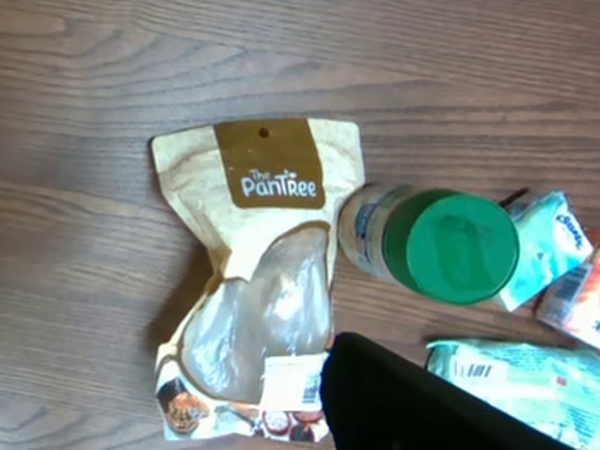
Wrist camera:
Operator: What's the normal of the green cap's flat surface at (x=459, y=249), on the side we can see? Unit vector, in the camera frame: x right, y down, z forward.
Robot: x=0.39, y=0.14, z=-0.91
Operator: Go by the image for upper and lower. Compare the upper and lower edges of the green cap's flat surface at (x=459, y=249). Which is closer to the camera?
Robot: upper
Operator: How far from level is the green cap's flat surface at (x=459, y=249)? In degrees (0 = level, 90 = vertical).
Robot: 1°
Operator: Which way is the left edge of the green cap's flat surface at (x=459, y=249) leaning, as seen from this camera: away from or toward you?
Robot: toward
